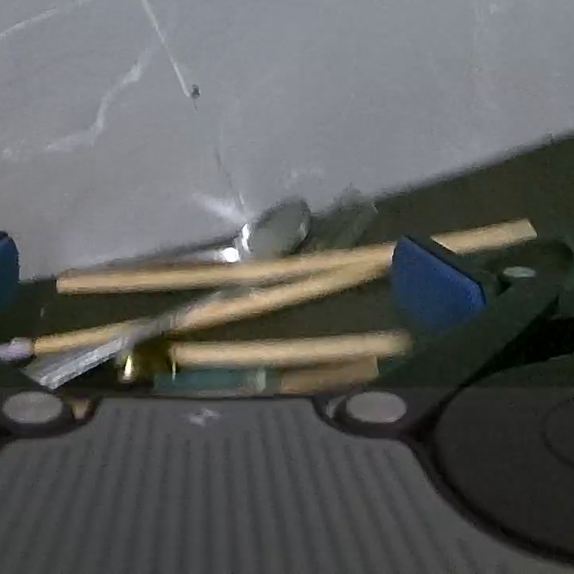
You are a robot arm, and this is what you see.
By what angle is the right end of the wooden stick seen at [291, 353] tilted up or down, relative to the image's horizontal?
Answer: Up by 4 degrees.
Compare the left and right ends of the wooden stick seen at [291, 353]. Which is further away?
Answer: The left end.
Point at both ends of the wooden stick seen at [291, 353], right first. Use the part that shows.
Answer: [411, 341] and [170, 356]
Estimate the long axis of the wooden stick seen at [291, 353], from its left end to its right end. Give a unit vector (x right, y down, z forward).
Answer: [0.97, -0.08, -0.23]
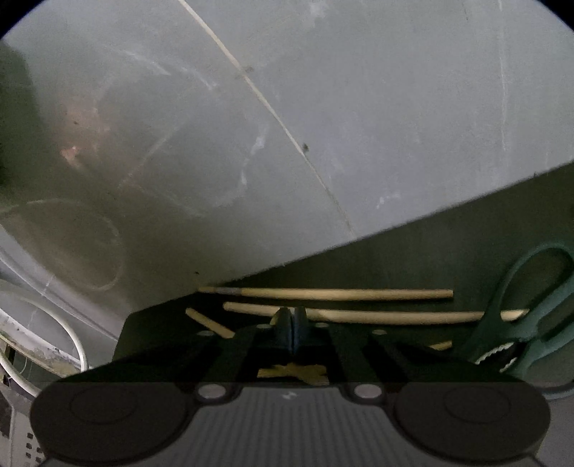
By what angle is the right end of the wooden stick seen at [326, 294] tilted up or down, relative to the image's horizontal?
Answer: Down by 1 degree.
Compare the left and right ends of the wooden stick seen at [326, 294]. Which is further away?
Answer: The left end.
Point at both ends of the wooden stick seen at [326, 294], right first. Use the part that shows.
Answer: [452, 293] and [198, 288]
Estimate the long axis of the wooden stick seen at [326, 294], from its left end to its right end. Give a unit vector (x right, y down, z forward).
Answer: [0.76, -0.12, -0.64]
